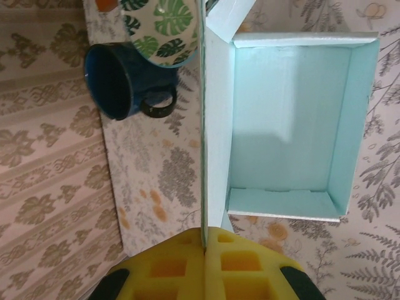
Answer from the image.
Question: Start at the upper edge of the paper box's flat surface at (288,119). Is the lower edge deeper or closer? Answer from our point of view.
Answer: deeper

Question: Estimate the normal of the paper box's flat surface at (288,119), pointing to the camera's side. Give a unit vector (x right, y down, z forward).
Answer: [-0.23, 0.29, -0.93]

